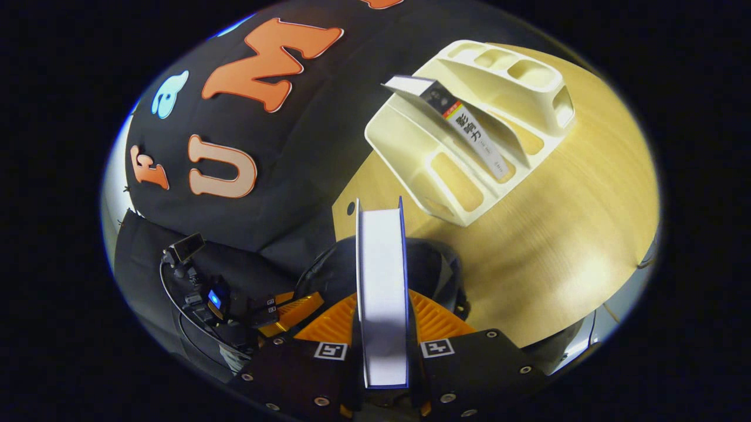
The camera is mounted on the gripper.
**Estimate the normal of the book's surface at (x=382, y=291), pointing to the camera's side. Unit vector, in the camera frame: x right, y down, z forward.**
x=-0.09, y=-0.43, z=-0.90

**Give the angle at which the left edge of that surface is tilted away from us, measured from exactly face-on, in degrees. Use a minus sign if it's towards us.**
3

